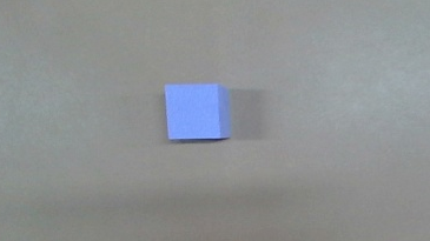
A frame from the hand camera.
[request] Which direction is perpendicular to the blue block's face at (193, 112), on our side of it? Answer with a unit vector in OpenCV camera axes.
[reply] (-0.23, 0.02, -0.97)
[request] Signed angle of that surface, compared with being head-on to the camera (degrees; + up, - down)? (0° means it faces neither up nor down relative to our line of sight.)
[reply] 0
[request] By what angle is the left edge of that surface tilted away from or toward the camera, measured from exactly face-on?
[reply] Away from the camera by 16 deg
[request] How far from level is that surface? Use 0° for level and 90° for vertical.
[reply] 1 deg
